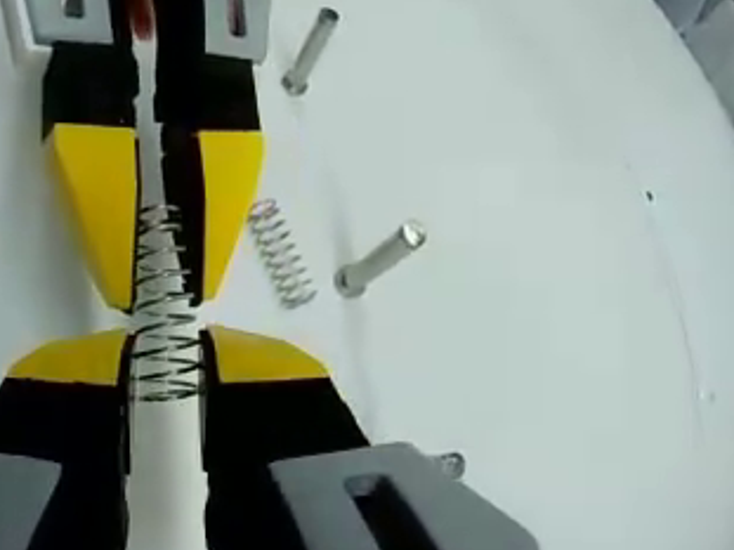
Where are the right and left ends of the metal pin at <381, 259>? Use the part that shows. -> <423, 226> and <338, 289>
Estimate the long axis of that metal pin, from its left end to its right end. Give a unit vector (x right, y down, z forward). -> (0.50, -0.34, -0.80)
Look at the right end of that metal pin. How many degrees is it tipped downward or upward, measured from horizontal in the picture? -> 37° upward
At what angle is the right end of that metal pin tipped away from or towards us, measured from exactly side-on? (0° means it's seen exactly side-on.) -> 51° towards us
